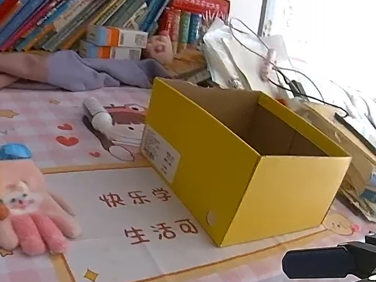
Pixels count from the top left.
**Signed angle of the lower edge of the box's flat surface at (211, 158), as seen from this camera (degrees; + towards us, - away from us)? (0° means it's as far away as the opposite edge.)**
-1

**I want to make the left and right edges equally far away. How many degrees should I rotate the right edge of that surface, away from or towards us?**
turn it away from us by 48°

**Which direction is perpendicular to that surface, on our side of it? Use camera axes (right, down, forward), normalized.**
(-0.78, 0.00, -0.62)

